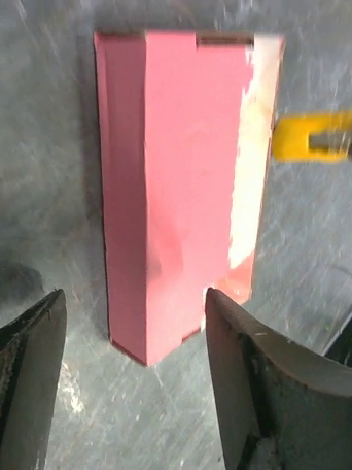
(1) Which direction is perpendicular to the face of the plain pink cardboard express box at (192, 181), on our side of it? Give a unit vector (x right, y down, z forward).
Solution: (0.72, 0.31, -0.62)
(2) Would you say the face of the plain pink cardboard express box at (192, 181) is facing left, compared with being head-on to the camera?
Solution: No
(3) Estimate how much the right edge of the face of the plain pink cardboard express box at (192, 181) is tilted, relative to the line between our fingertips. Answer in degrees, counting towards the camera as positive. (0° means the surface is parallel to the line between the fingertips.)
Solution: -42
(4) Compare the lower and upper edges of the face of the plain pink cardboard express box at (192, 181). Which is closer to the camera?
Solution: The upper edge
